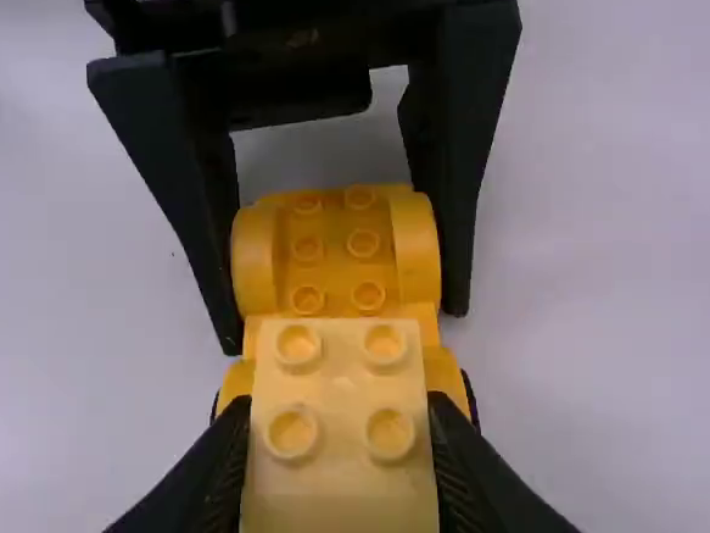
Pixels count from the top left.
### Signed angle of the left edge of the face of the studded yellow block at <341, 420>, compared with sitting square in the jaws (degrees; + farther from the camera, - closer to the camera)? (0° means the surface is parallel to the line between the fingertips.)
0

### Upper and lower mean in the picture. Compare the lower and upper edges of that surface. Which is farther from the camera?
upper

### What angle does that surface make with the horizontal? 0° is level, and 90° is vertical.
6°

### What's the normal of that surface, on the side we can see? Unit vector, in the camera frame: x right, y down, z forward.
x=0.01, y=-0.57, z=-0.82

